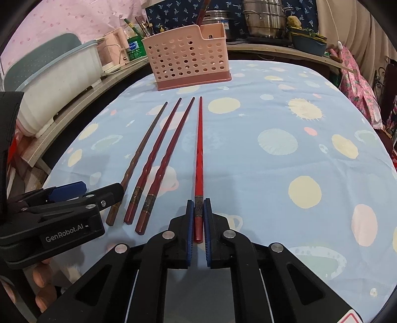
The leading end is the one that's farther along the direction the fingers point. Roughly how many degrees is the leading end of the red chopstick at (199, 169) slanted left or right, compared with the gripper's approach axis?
right by 1°
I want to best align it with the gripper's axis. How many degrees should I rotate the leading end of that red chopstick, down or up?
turn it down by 34°
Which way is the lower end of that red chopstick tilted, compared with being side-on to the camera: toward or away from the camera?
toward the camera
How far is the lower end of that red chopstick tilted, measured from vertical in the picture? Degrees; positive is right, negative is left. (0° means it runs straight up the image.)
-1
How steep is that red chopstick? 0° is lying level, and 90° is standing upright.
1°
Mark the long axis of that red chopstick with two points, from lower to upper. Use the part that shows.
(198, 243) and (200, 96)
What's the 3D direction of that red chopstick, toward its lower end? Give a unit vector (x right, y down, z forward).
(-0.02, 0.73, -0.68)
